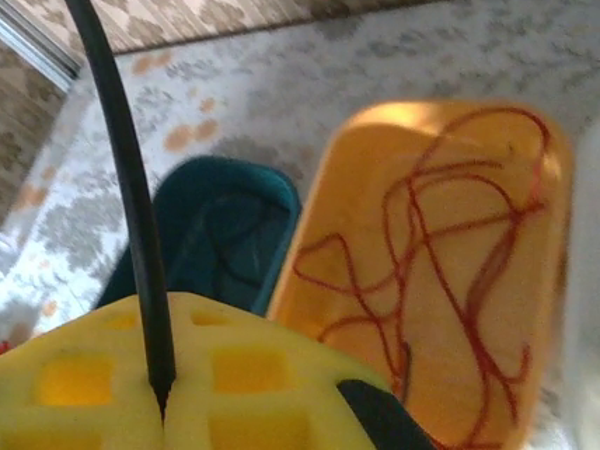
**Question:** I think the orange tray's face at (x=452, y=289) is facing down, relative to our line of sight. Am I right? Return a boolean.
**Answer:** false

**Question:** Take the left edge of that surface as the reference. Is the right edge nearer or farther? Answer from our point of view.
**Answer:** nearer

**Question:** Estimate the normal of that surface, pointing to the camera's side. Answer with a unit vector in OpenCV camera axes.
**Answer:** x=-0.43, y=-0.40, z=-0.81

